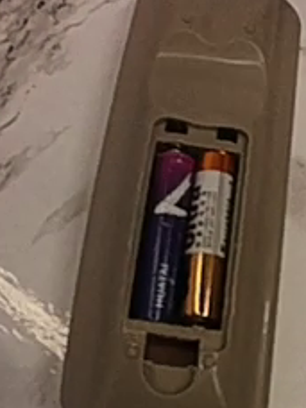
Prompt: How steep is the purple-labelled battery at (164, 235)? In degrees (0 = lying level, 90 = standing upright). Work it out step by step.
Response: Ends: lower (153, 321); upper (176, 149)
Axis, upper to lower (right, down, forward): (-0.13, 0.93, -0.35)
Up: (0.02, -0.36, -0.93)
Result: 1 degree

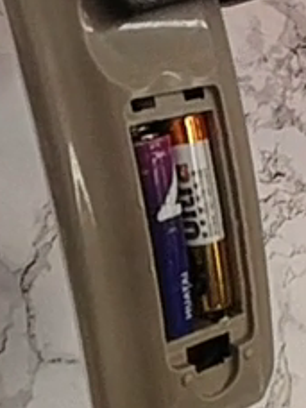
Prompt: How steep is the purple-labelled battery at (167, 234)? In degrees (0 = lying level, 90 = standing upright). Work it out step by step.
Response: Ends: upper (150, 131); lower (180, 338)
Axis, lower to upper (right, down, forward): (-0.15, -0.97, -0.17)
Up: (0.40, -0.52, -0.75)
Result: 35 degrees

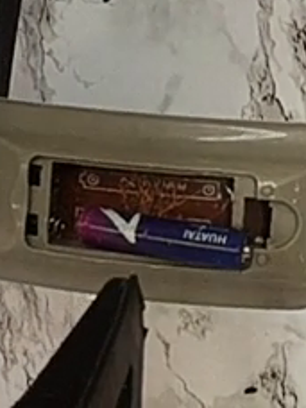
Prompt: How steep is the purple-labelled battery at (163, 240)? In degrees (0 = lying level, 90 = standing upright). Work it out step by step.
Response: Ends: right (250, 254); left (77, 223)
Axis, left to right (right, down, forward): (0.97, 0.17, -0.14)
Up: (-0.41, -0.05, -0.91)
Result: 16 degrees

